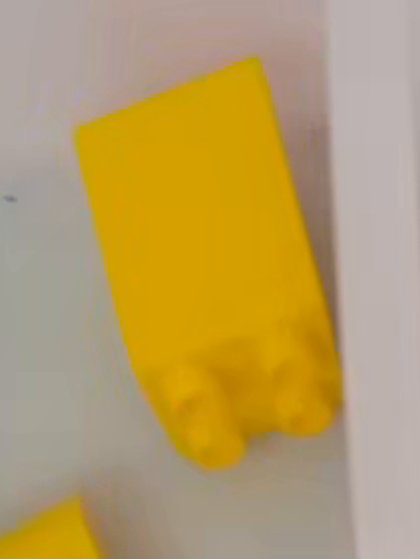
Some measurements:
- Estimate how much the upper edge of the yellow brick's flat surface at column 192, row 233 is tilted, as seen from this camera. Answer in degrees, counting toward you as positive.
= -29
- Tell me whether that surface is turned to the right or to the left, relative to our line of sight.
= left
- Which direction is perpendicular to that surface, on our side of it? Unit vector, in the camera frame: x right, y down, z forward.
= (-0.22, -0.45, -0.87)
